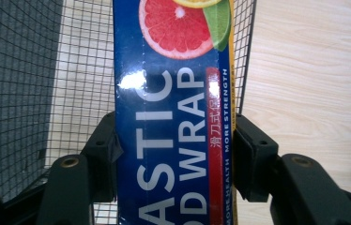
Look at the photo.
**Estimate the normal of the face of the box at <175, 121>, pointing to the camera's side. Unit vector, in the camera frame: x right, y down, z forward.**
x=0.04, y=-0.01, z=-1.00

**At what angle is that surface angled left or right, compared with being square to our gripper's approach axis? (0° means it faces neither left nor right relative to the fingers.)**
4 degrees left

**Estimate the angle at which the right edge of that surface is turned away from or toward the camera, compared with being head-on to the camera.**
2 degrees away from the camera

